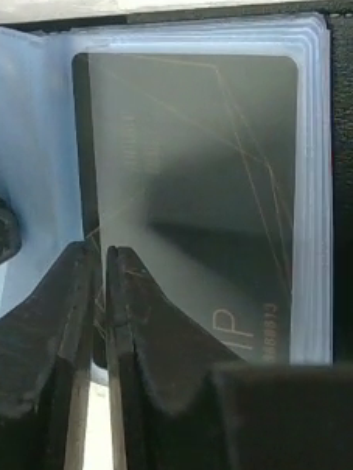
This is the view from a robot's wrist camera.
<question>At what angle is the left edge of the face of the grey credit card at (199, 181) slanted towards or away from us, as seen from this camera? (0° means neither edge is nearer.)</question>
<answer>22 degrees away</answer>
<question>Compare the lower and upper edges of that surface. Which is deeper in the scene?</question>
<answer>lower</answer>
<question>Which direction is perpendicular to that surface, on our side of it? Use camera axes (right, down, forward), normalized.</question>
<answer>x=-0.39, y=0.36, z=-0.85</answer>
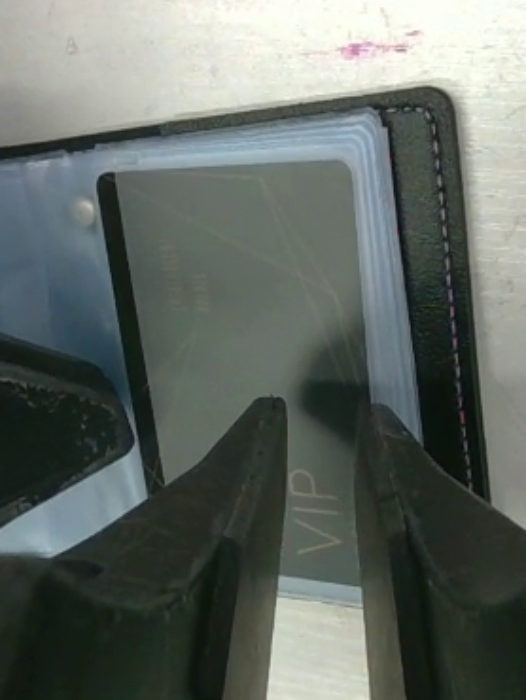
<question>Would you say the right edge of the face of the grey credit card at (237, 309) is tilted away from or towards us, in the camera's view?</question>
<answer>towards</answer>
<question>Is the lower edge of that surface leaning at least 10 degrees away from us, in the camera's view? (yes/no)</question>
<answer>yes</answer>
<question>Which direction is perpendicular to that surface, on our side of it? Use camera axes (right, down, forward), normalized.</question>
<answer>x=-0.40, y=0.34, z=-0.85</answer>
